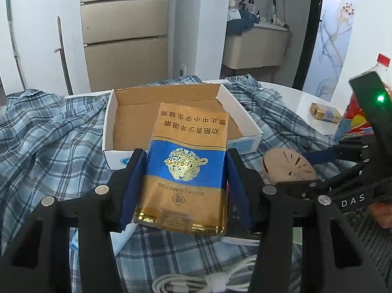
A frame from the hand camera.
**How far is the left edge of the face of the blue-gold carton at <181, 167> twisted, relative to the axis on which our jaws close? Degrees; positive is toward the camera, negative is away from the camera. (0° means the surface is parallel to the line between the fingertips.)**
4

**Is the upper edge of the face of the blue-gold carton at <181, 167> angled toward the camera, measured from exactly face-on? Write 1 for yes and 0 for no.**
0

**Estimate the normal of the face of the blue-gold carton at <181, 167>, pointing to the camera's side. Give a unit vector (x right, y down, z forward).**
[0.12, -0.49, -0.87]

